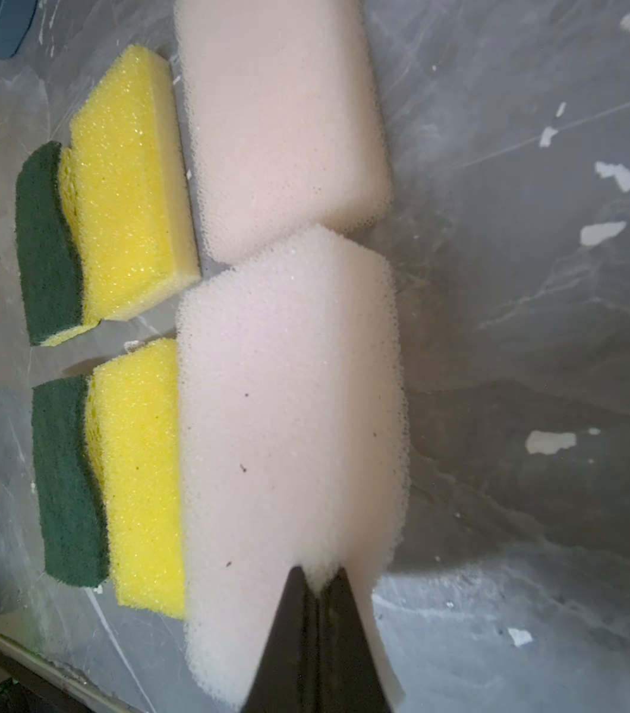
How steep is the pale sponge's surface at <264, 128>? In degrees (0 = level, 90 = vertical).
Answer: 2°
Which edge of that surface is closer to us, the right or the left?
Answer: The right edge
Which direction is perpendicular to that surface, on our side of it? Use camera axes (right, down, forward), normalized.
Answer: (-0.53, -0.01, -0.85)
